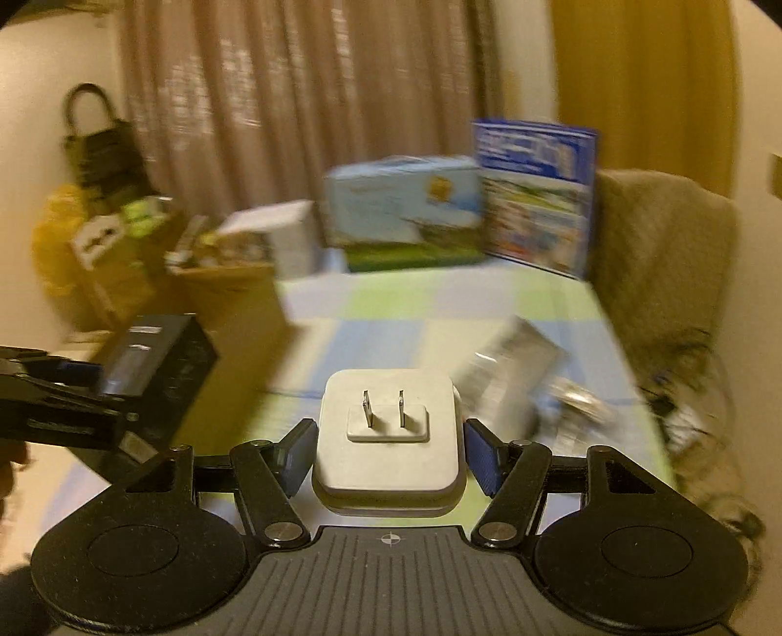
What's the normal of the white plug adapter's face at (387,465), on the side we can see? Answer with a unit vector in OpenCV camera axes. x=-0.02, y=-0.70, z=-0.71
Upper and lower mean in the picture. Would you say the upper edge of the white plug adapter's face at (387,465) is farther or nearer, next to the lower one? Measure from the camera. farther
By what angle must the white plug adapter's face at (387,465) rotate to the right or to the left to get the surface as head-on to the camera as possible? turn it right by 2°
